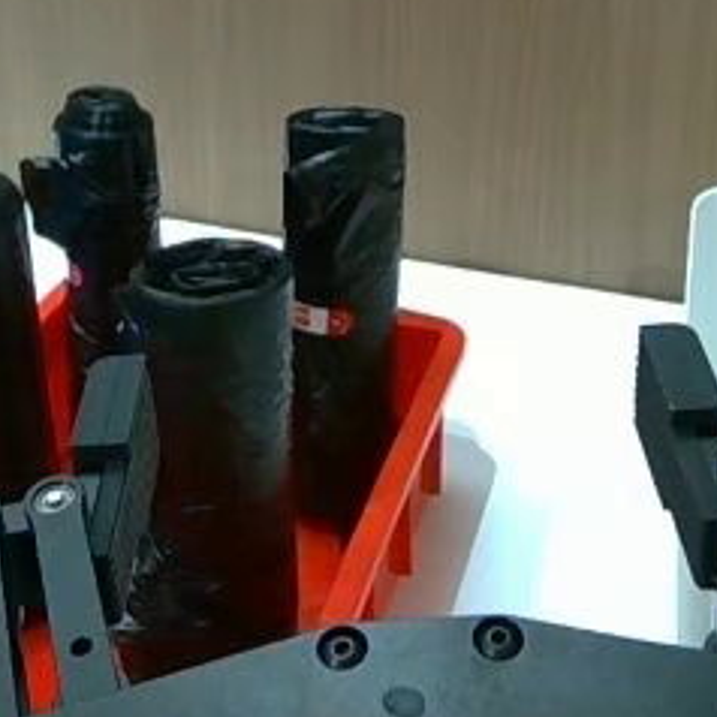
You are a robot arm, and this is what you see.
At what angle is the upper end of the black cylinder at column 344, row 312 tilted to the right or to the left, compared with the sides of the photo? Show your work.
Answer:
Ends: upper column 351, row 109; lower column 336, row 531
Result: 2 deg right
